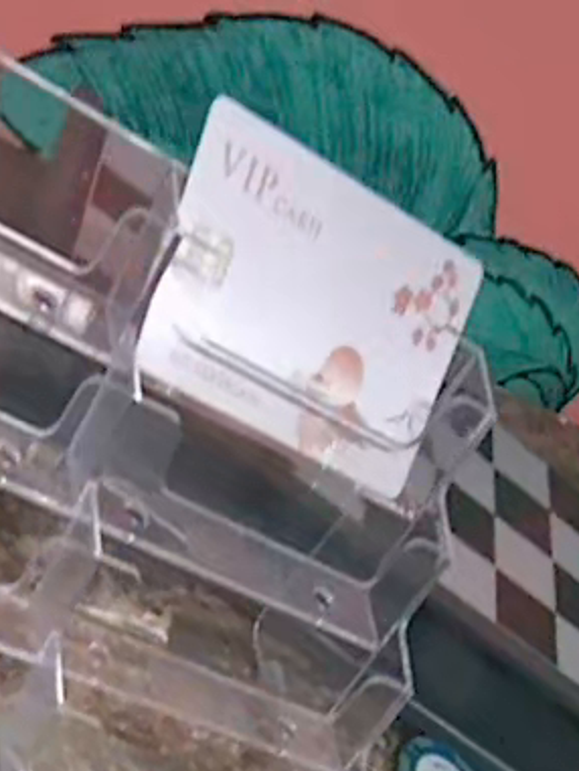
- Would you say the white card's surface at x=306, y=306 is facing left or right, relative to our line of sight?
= Right
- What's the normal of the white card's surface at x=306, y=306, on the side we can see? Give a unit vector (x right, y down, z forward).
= [0.52, 0.04, -0.85]
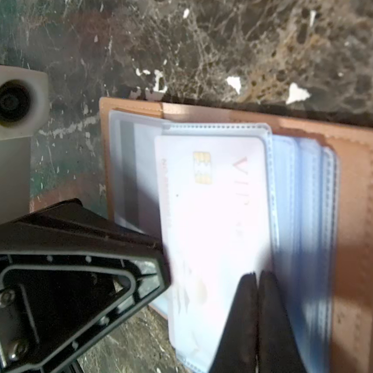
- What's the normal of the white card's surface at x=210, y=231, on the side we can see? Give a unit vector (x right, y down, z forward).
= [-0.74, 0.23, -0.64]
